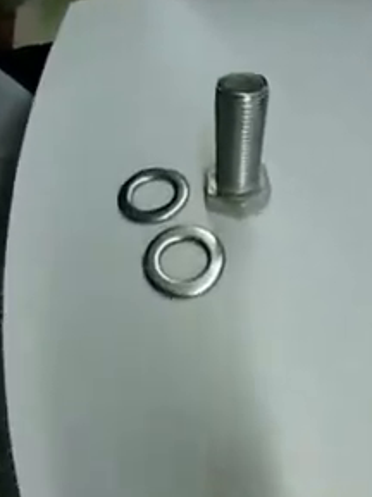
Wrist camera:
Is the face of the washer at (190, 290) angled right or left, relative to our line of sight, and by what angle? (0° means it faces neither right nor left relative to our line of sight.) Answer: 5 degrees left
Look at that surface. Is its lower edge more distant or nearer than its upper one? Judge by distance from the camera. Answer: nearer
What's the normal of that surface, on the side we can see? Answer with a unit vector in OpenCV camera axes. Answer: (-0.09, -0.51, -0.85)
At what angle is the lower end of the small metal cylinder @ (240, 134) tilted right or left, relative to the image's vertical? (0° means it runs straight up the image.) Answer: 2 degrees left
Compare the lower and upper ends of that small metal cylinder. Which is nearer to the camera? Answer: the upper end
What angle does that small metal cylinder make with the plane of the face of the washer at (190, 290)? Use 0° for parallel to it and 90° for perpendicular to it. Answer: 88 degrees
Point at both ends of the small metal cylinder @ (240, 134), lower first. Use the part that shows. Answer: (238, 197) and (242, 72)
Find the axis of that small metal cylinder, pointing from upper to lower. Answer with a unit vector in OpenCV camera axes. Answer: (0.10, 0.55, 0.83)
